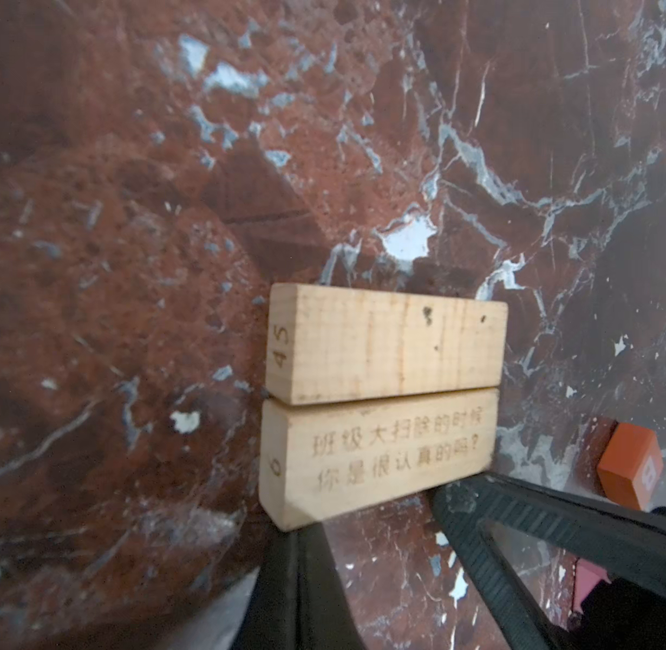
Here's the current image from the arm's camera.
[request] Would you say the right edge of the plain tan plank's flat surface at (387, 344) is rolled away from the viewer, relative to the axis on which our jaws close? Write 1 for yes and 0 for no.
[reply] 1
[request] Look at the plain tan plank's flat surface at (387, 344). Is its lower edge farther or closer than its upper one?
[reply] Farther
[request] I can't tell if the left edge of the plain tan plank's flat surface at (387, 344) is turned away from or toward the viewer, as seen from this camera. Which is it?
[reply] Toward
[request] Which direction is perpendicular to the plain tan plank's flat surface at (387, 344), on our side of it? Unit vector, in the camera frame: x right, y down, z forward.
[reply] x=0.56, y=0.09, z=-0.83
